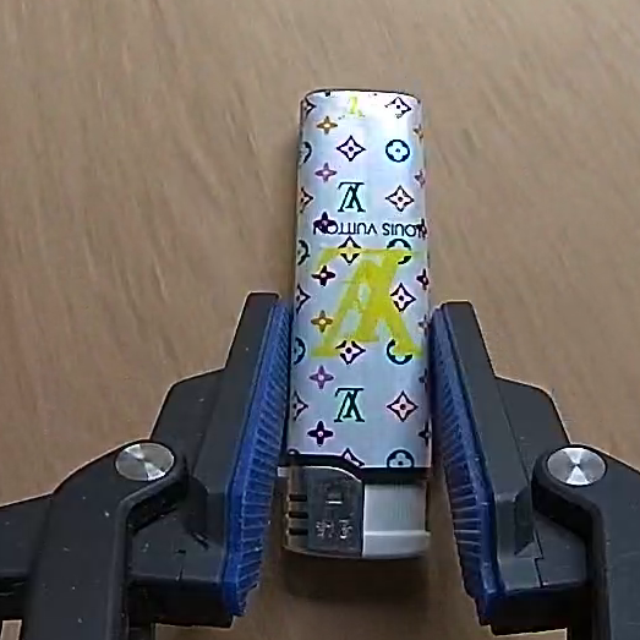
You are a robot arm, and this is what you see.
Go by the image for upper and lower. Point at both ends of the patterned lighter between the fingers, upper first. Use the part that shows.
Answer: (361, 90) and (357, 557)
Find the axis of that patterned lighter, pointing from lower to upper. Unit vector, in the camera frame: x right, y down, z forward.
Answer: (0.02, -0.98, 0.19)
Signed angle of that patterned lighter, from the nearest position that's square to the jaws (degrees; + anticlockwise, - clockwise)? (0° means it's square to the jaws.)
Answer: -1
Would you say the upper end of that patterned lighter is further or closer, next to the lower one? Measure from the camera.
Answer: further
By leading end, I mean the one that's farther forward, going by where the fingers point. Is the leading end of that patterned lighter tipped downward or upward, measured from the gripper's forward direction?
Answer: upward
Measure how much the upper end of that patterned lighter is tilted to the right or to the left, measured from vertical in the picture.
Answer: 0 degrees
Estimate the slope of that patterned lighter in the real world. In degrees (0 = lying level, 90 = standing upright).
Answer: 0 degrees
